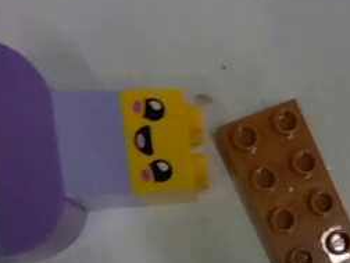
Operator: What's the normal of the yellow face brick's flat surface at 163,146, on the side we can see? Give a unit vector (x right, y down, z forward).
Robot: (-0.04, -0.24, -0.97)
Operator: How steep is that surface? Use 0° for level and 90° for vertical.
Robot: 1°
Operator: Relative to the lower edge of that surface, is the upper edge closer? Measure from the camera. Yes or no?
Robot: No
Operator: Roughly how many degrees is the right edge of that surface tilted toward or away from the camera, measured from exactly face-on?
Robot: Toward by 4°
